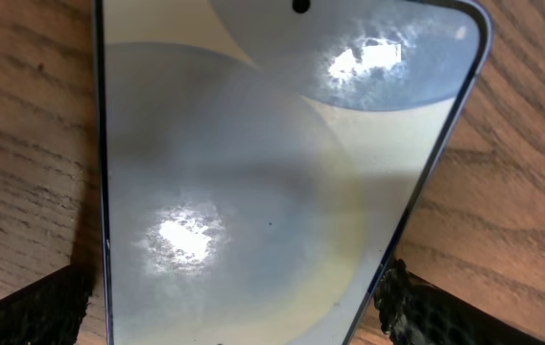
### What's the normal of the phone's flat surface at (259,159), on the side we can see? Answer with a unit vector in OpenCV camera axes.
(0.11, 0.44, -0.89)

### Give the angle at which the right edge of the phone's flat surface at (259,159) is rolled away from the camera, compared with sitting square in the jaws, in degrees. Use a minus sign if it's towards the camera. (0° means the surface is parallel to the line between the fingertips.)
1

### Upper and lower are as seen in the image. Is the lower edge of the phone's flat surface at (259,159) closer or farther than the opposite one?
farther

